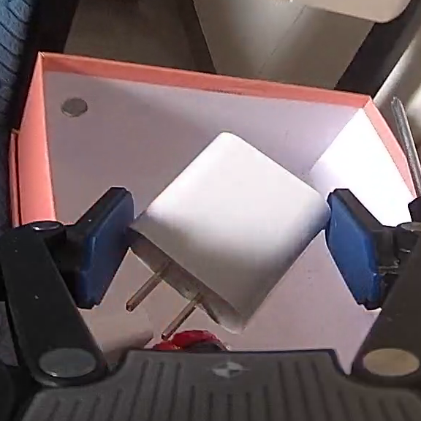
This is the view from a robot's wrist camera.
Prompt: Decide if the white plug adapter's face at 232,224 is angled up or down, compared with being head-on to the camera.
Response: up

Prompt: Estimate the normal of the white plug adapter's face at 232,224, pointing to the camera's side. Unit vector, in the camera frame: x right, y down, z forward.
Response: [0.08, -0.41, -0.91]

